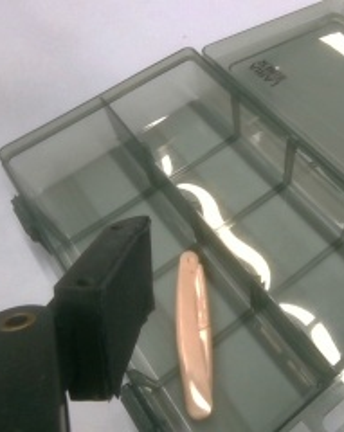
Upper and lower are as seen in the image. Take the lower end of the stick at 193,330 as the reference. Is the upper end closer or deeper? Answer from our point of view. Deeper
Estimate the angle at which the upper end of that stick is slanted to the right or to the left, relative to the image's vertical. Left by 3 deg
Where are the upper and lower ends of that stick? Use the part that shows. 190,250 and 198,419
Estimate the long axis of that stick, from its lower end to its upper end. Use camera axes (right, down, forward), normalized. (-0.02, -0.86, 0.51)
